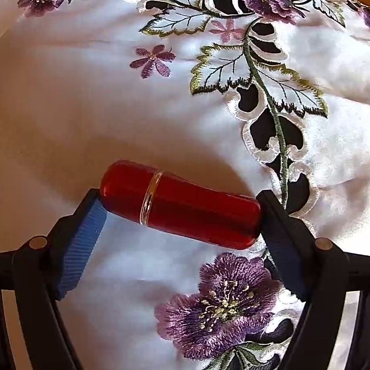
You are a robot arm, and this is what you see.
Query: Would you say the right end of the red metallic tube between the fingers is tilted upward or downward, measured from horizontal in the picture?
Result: down
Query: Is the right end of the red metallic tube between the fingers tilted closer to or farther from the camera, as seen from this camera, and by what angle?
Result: 0 degrees
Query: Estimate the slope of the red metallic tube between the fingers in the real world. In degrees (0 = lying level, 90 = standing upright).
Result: 1 degree
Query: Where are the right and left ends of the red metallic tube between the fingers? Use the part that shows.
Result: x=259, y=230 and x=103, y=176
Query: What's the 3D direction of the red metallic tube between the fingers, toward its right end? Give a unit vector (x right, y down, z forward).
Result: [0.94, 0.33, -0.02]
